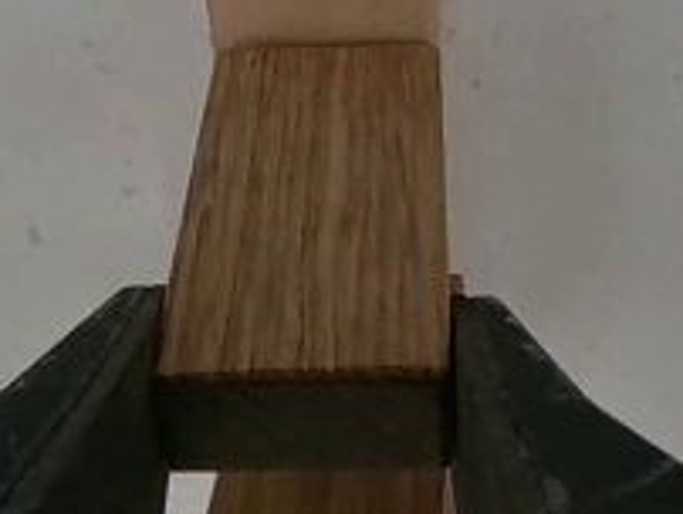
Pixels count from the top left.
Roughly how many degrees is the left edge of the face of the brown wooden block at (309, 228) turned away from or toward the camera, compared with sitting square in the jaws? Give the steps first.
Normal (right, down, forward): x=-0.05, y=-0.74, z=-0.67
Line between the fingertips: x=1.00, y=-0.01, z=-0.02
Result: 2 deg away from the camera.
